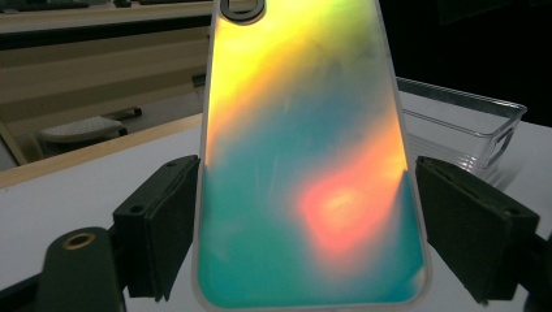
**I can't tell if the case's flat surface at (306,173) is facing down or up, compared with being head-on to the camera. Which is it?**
up

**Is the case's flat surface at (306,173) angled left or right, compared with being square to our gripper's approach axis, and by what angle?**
left by 3°

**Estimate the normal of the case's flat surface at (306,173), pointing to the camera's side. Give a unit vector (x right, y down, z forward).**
(-0.04, -0.31, -0.95)

